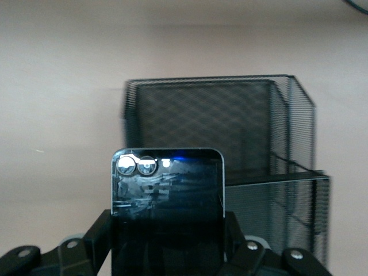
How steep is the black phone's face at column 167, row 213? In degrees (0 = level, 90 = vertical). 13°.
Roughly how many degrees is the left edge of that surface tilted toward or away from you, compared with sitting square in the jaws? 1° away from me.
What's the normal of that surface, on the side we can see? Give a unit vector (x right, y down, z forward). [-0.02, -0.07, -1.00]
